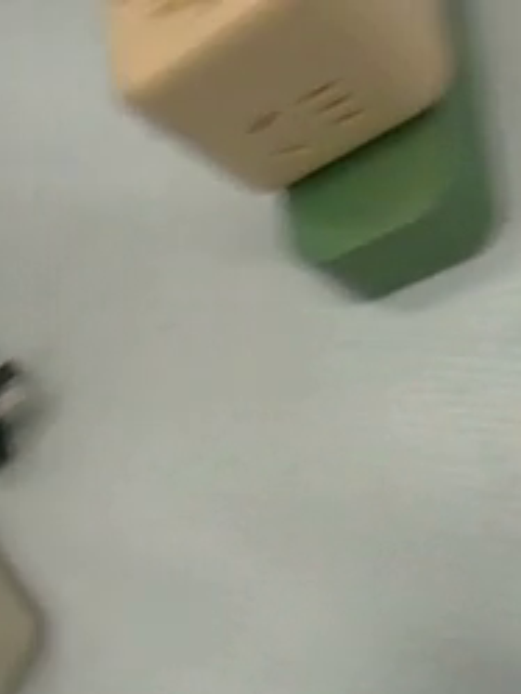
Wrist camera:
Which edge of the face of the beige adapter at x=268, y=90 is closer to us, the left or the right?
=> The left edge.
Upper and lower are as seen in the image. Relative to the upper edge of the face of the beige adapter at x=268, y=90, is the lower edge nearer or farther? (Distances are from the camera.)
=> Farther.
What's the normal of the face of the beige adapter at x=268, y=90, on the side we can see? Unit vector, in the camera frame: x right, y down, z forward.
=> (0.11, 0.88, -0.47)
